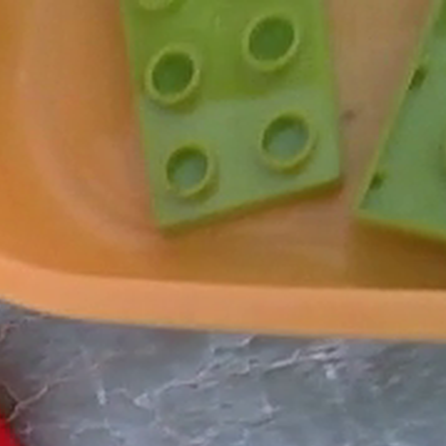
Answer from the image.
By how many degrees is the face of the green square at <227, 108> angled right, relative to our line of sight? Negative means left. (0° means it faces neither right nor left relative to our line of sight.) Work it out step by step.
Normal (right, down, forward): [-0.13, -0.19, -0.97]
Result: -8
